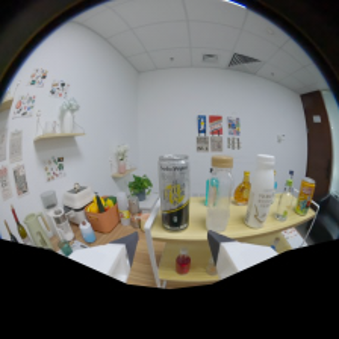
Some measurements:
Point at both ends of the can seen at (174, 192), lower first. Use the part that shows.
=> (175, 230) and (173, 154)
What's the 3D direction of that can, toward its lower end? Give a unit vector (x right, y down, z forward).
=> x=0.03, y=0.98, z=0.22
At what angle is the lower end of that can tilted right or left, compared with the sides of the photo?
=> 1° right
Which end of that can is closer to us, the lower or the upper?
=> The upper end
